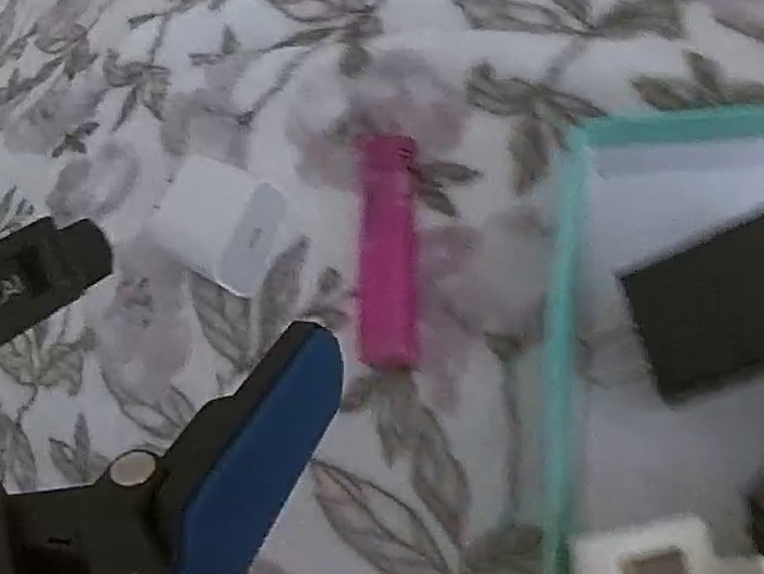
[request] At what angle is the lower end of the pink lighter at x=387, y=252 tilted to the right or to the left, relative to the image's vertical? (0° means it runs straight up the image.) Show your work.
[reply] Ends: lower x=391, y=368; upper x=388, y=136
Result: To the right by 1°
